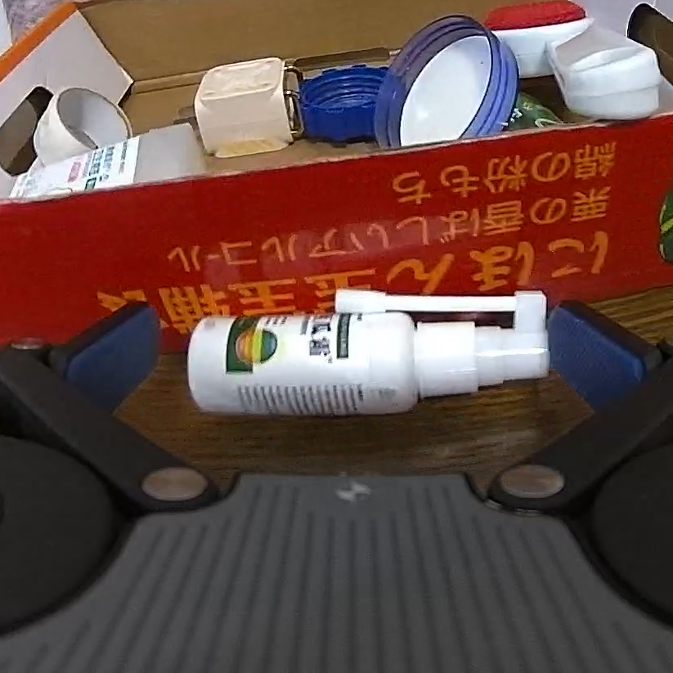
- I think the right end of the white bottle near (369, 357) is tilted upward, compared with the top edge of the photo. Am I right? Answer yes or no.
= yes
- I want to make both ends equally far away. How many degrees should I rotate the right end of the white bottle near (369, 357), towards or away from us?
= turn it towards us by 3°
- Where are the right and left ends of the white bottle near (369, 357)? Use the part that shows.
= (549, 322) and (188, 381)
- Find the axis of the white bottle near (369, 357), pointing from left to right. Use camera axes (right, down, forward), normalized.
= [0.99, -0.15, 0.00]
